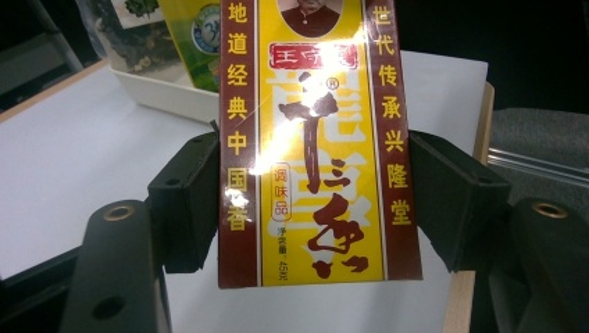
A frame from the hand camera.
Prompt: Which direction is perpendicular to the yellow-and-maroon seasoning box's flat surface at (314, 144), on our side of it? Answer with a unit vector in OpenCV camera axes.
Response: x=0.09, y=-0.18, z=-0.98

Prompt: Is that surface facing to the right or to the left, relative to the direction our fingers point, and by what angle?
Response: 6° right.

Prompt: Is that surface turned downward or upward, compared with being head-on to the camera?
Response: Up.

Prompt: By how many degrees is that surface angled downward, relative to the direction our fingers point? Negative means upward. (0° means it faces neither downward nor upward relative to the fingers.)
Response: -28

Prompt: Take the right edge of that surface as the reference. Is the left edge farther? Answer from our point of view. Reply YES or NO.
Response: NO

